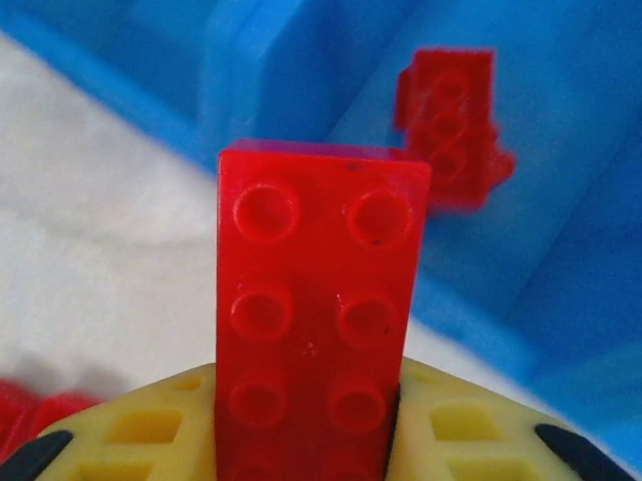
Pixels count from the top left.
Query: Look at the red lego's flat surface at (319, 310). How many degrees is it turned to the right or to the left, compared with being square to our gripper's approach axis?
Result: to the left by 1 degree
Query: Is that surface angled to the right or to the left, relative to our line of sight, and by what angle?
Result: to the right by 2 degrees
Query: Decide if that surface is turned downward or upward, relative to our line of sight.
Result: downward
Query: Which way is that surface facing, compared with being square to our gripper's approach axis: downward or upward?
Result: upward
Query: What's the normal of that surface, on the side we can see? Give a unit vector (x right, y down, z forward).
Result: [0.03, 0.26, -0.97]
